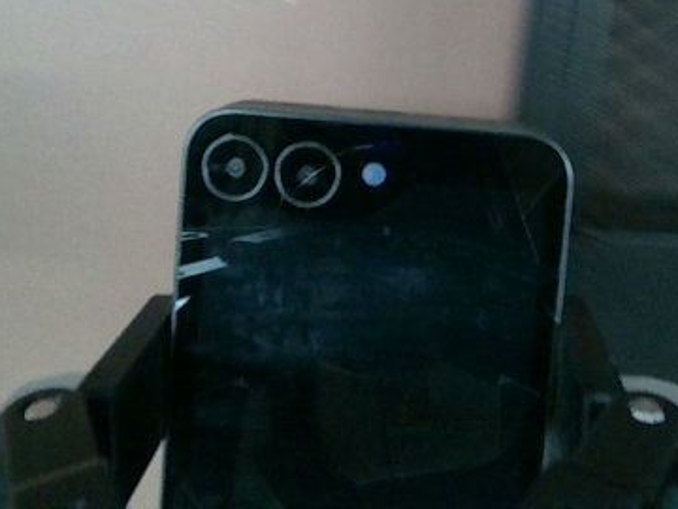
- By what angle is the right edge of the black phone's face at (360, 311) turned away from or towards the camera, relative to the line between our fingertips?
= 1° away
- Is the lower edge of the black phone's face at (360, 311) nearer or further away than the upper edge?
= further away
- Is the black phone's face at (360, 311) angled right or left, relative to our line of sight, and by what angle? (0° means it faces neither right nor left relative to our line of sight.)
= 4° left
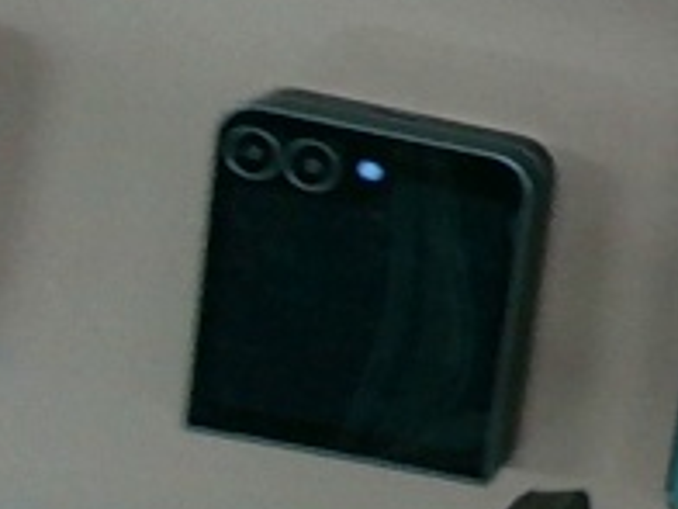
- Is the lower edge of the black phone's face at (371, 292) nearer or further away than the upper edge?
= further away
